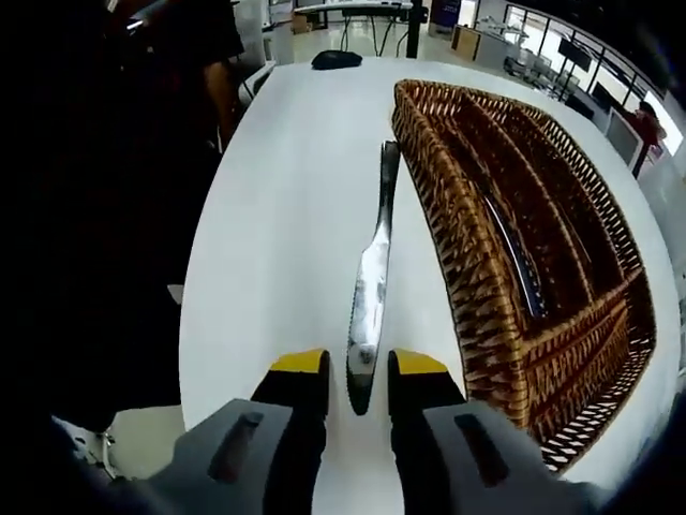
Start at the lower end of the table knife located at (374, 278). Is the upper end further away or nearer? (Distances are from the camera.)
further away
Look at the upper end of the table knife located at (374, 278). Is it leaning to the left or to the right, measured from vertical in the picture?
right
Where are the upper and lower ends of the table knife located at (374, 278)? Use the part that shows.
(391, 140) and (351, 413)
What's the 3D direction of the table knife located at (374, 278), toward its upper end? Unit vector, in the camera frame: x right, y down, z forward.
(0.19, -0.89, 0.41)
